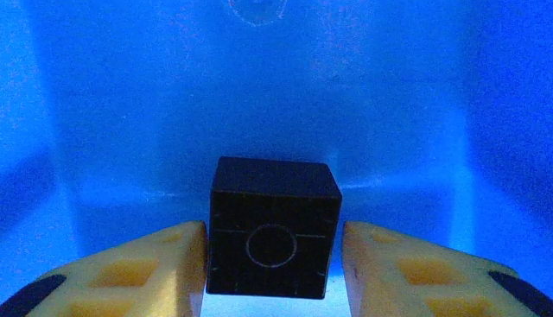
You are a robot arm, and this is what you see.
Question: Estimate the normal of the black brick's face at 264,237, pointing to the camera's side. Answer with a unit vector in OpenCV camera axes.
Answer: (0.02, 0.36, -0.93)

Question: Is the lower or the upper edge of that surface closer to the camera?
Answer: upper

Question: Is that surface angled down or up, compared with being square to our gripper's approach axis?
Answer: up

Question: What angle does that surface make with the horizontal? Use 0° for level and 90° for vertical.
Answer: 4°

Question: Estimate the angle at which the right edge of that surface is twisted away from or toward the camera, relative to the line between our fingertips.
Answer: 0°

